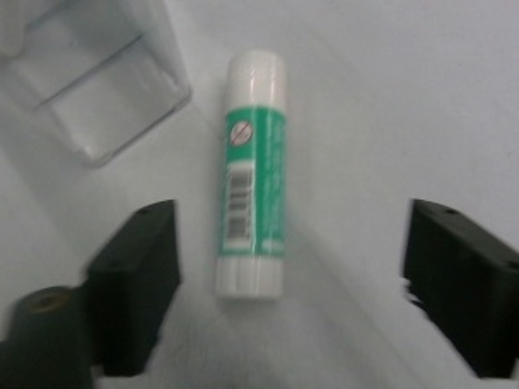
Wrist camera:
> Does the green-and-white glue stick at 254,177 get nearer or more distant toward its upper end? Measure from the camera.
more distant
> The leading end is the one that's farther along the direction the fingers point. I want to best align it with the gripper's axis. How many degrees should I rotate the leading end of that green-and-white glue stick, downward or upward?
turn it down by 63°
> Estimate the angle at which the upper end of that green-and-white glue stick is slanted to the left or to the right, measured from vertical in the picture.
right by 1°
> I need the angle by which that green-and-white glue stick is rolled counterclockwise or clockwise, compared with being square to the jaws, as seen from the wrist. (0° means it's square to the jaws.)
CW by 1°
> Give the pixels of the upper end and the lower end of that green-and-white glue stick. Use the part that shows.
257,52 and 251,298
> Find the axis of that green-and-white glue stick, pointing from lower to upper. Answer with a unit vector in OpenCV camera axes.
x=0.02, y=-0.98, z=0.19
